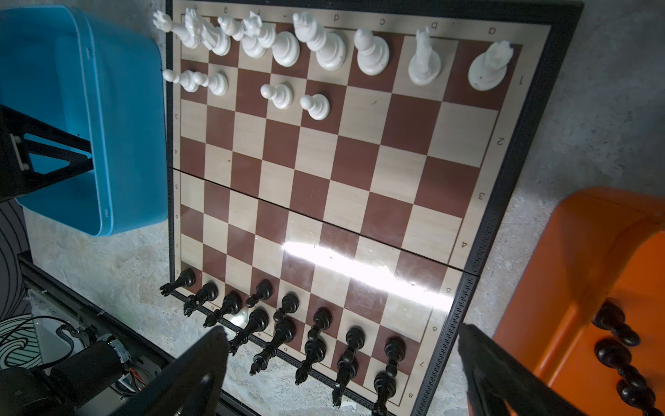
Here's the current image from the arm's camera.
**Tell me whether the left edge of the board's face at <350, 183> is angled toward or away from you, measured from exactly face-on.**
away from me

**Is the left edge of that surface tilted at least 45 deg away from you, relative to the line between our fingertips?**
no

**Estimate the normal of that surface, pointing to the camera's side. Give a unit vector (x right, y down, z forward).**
x=-0.38, y=0.21, z=-0.90

